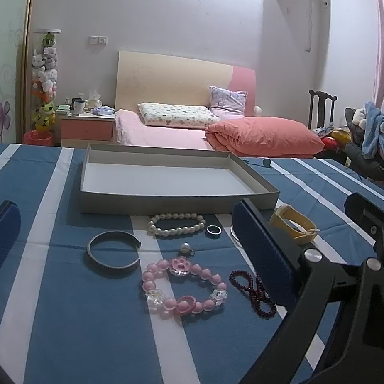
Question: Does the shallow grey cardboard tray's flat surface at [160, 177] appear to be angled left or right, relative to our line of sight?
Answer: Right.

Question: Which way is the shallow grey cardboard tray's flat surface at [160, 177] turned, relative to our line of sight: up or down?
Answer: Up.

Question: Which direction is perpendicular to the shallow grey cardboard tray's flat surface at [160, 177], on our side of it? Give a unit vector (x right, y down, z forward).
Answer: (0.19, -0.86, -0.47)

